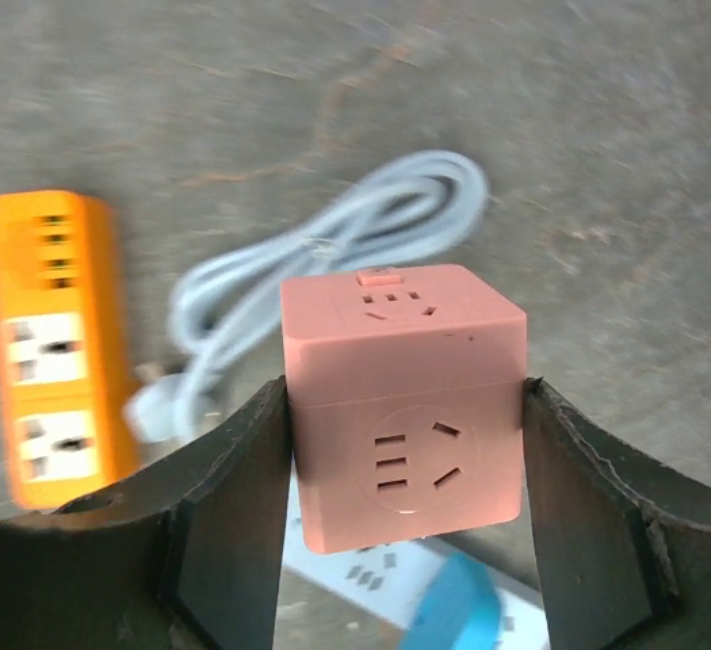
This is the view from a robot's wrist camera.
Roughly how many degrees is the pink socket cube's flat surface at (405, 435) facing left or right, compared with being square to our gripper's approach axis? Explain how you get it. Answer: Normal (right, down, forward): [0.09, 0.21, -0.97]
Fingers: [0.07, -0.77, 0.63]
Result: 14 degrees right.
